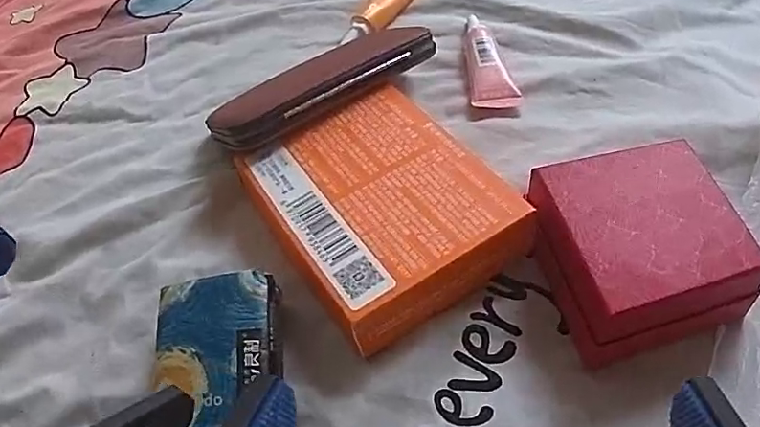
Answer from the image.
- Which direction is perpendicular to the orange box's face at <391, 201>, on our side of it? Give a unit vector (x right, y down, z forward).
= [-0.13, -0.65, -0.75]
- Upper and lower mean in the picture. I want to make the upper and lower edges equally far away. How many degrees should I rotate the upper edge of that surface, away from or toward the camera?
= turn it toward the camera by 42 degrees
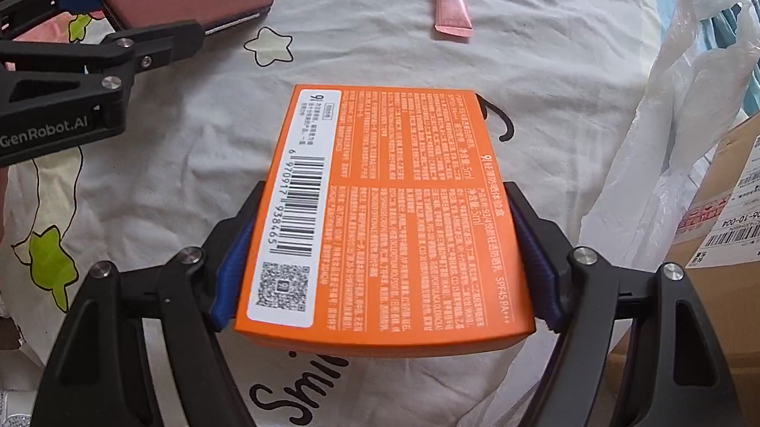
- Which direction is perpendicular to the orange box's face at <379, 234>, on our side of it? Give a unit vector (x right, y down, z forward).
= [0.04, -0.51, -0.86]
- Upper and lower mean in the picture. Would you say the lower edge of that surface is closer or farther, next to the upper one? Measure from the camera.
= closer
